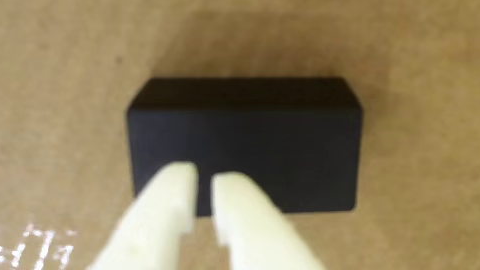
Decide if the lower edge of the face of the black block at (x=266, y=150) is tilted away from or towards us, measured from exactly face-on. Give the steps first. Normal (right, down, forward): (0.04, 0.45, -0.89)
Result: away
